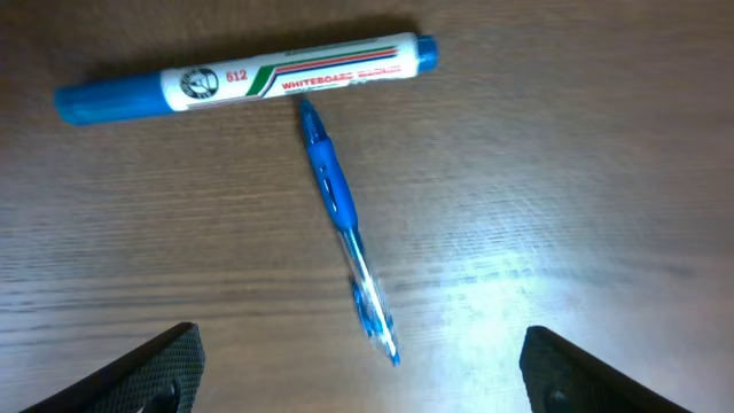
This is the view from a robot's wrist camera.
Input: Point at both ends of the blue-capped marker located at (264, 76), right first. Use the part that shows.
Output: (437, 48) and (58, 111)
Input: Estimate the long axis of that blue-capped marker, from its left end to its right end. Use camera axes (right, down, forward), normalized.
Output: (0.98, -0.17, 0.03)
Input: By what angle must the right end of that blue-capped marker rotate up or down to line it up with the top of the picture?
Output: Turn it 9 degrees down.
